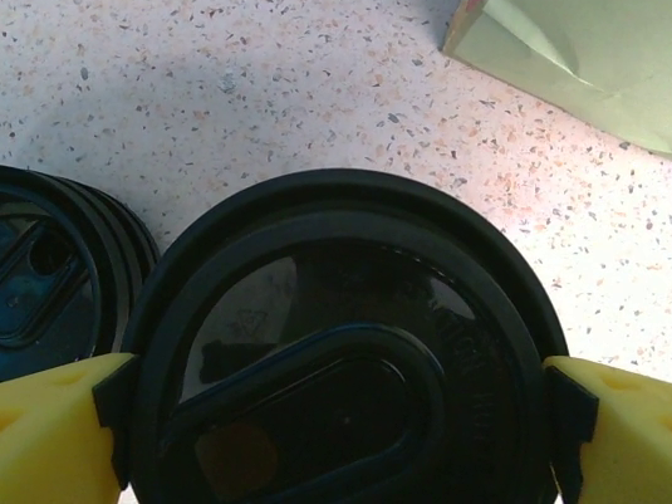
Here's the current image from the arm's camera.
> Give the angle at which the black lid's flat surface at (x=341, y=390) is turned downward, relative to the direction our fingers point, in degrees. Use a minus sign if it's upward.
-29
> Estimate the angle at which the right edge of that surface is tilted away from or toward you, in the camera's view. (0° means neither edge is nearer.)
2° away from me
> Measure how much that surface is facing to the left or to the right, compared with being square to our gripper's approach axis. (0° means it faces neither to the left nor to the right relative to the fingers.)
2° to the right
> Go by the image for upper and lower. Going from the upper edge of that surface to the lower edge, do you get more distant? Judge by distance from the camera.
yes
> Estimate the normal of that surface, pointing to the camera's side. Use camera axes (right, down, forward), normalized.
[0.02, 0.08, -1.00]
